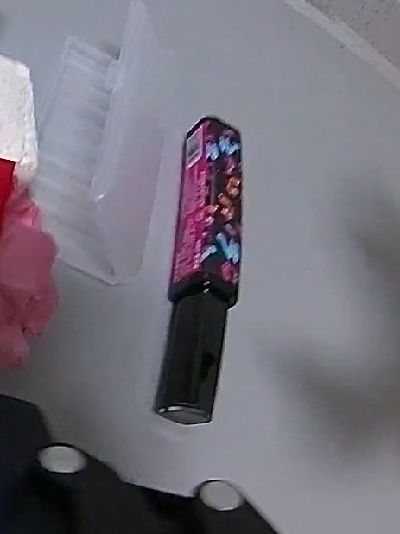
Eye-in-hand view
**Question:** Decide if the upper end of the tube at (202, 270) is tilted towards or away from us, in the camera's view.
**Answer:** Away

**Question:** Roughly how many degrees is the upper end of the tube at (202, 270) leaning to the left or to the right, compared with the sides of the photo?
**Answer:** 6° right

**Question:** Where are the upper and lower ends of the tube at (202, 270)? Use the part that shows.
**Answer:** (211, 116) and (176, 423)

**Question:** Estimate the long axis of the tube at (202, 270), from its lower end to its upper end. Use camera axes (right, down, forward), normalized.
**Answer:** x=0.10, y=-0.90, z=0.42

